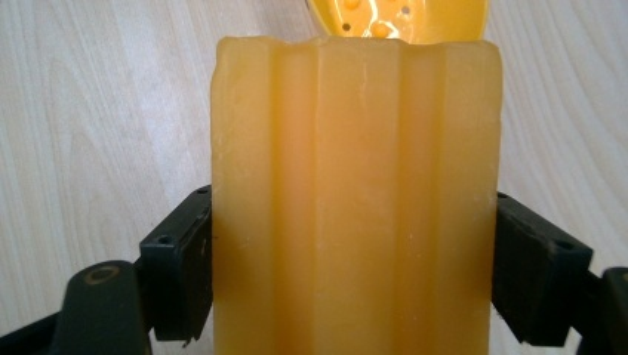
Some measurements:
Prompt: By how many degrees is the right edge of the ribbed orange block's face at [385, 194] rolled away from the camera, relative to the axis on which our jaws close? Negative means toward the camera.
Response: 3

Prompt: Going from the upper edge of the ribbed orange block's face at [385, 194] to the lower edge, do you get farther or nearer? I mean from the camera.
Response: Farther

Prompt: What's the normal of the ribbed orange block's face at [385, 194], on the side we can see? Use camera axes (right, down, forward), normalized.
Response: (0.06, 0.09, -0.99)

